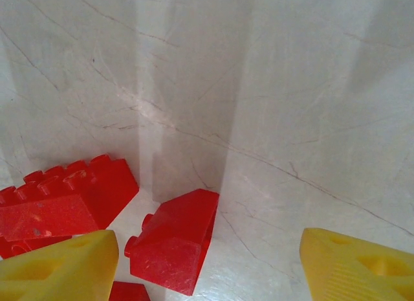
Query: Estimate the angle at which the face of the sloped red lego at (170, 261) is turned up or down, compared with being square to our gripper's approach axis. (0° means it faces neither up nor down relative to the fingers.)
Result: Up by 6°
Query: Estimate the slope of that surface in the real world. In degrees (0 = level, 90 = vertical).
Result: 5°
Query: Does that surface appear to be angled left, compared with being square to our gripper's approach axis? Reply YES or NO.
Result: YES
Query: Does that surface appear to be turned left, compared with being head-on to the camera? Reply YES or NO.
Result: YES
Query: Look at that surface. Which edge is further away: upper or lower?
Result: The lower edge
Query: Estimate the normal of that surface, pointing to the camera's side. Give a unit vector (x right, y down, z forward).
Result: (-0.26, 0.35, -0.90)
